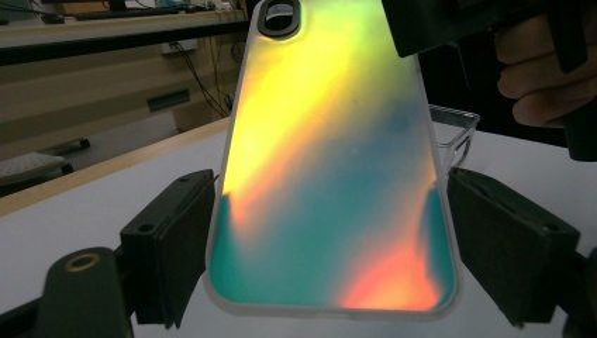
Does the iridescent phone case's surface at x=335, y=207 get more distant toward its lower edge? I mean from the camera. no
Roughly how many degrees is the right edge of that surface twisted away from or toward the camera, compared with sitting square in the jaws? toward by 2°
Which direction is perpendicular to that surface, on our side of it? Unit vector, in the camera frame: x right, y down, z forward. x=-0.04, y=-0.33, z=-0.94
